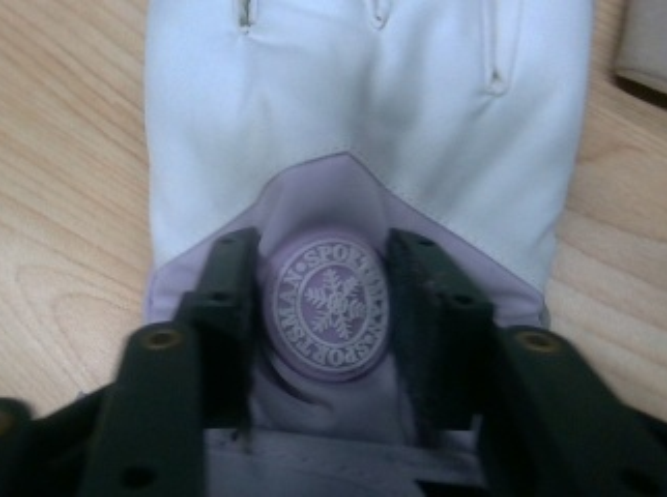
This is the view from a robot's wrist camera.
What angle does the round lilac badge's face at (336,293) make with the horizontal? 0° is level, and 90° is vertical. 11°.
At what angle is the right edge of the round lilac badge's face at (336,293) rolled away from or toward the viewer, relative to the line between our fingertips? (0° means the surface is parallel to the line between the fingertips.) Away by 5°.
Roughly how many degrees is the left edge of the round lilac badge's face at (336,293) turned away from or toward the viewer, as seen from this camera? Toward by 13°.
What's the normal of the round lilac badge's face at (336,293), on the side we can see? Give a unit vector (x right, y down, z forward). x=0.22, y=-0.14, z=-0.96
